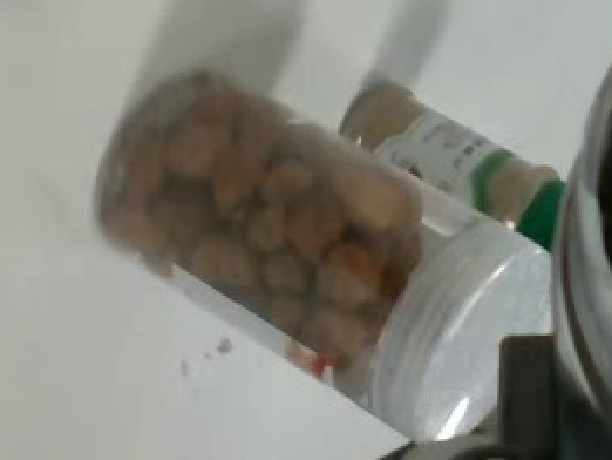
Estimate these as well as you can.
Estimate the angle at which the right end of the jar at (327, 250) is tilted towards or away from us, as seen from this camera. 27 deg towards us
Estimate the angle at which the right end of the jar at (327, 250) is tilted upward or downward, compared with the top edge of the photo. 33 deg downward
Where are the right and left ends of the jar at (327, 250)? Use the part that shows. (519, 376) and (125, 118)
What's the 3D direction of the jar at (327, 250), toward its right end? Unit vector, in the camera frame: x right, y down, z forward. (0.74, 0.49, -0.46)
